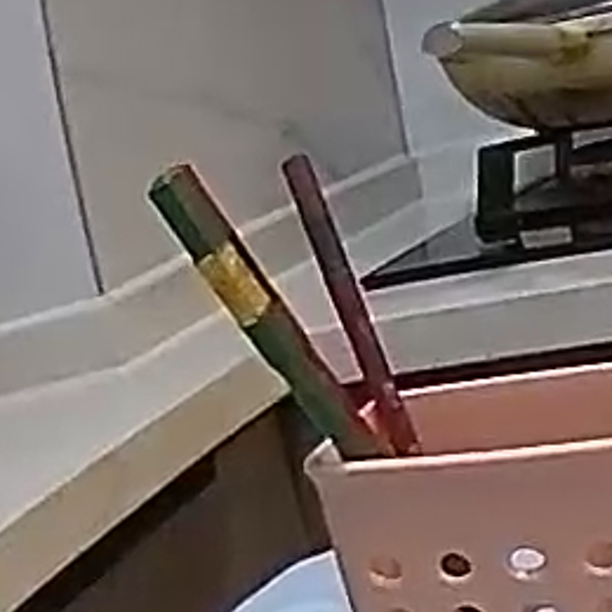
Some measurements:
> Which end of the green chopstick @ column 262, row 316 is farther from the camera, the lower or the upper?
the lower end
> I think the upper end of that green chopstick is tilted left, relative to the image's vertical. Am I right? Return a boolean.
true
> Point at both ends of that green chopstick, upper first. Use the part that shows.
column 163, row 171 and column 365, row 461
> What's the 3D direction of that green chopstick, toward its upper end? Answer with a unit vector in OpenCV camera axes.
x=-0.56, y=-0.78, z=-0.27
